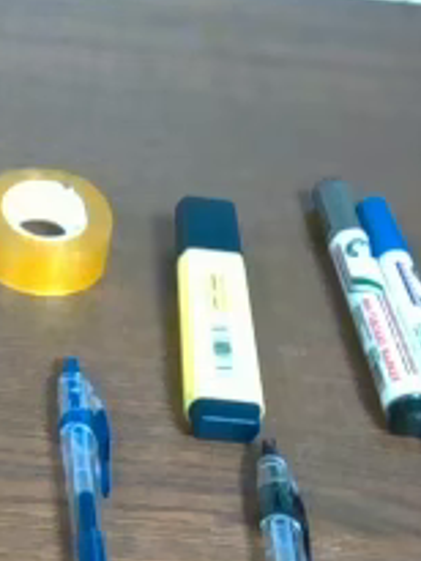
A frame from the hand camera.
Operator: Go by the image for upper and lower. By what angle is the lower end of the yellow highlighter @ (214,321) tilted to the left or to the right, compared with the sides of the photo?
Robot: 6° right.
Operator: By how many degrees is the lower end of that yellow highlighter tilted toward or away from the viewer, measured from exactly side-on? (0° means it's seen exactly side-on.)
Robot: 48° toward.
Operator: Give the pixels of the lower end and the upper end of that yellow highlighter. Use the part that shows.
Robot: (227,443) and (201,195)
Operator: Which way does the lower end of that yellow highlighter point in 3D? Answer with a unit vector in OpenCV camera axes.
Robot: (0.08, 0.65, -0.75)
